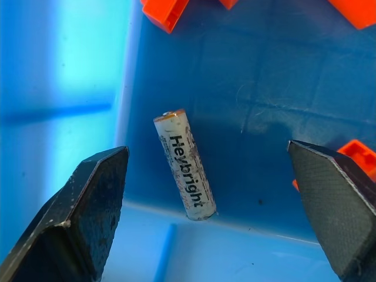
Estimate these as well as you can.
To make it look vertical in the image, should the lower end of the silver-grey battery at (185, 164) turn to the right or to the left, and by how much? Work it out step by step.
Ends: lower (205, 219); upper (167, 112)
Result: Turn it 20° left.
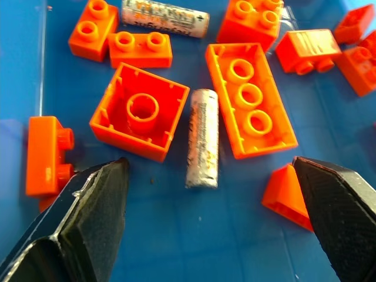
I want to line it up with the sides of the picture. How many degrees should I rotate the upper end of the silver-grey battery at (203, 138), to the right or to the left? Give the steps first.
Ends: upper (205, 89); lower (200, 188)
Result: Turn it 3° left.
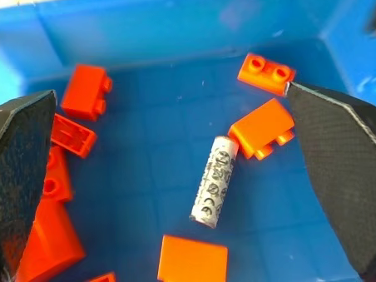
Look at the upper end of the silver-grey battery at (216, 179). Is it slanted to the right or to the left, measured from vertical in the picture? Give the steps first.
Ends: upper (228, 137); lower (203, 224)
Result: Right.
